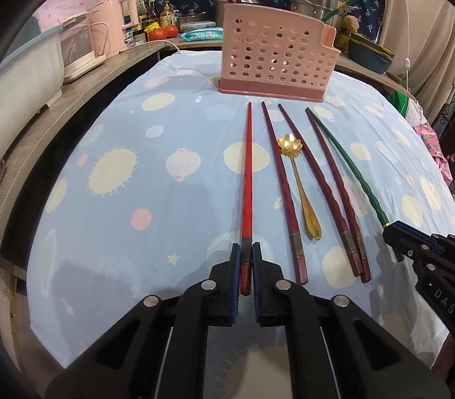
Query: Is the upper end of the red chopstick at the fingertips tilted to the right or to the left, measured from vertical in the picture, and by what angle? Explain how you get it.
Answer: Ends: upper (249, 102); lower (245, 295)
Result: 1° to the right
